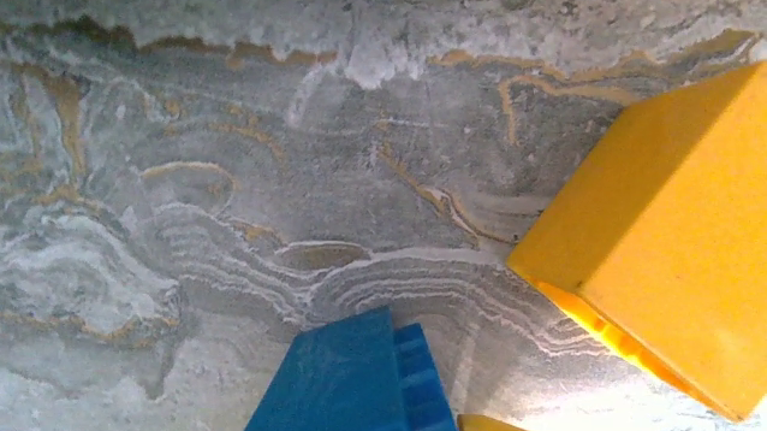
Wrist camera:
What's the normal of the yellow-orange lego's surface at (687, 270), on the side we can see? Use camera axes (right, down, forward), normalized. [0.03, -0.02, -1.00]
